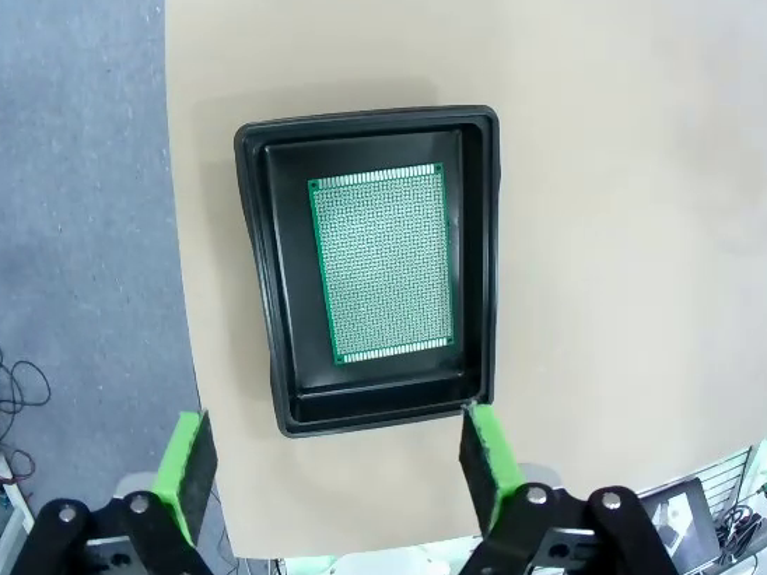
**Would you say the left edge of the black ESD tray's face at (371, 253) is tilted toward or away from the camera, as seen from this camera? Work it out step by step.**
Normal (right, down, forward): x=0.18, y=0.35, z=-0.92
Result: toward

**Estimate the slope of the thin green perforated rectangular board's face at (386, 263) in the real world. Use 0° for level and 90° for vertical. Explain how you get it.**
Normal (right, down, forward): x=0.18, y=0.35, z=-0.92
Up: x=0.19, y=0.34, z=-0.92
Result: 1 deg

